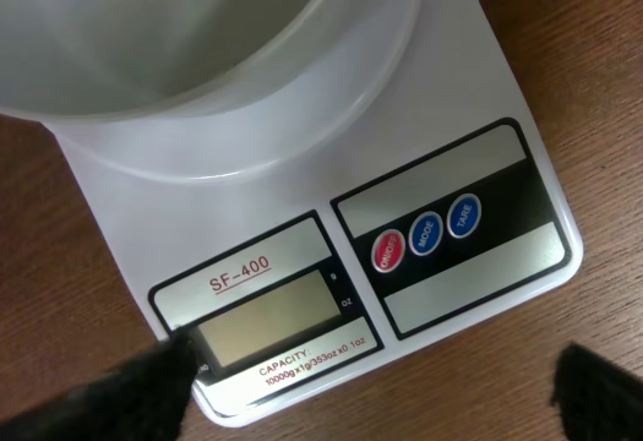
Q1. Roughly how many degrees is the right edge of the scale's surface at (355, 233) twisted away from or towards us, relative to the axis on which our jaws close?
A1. 0°

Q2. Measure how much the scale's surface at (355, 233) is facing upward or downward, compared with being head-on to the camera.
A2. 9° down

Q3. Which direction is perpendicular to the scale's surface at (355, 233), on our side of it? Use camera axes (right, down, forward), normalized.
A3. (-0.16, 0.12, -0.98)

